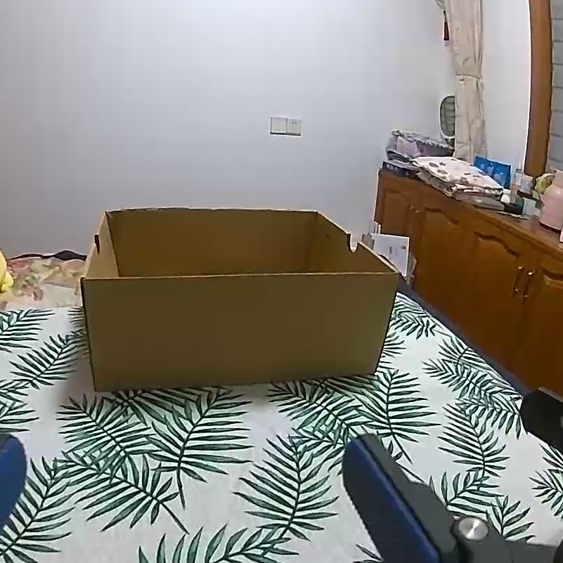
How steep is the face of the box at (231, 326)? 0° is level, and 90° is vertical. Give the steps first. Normal (right, down, forward): [0.29, 0.44, -0.85]
Up: [0.12, -0.91, -0.39]
Result: 88 deg.
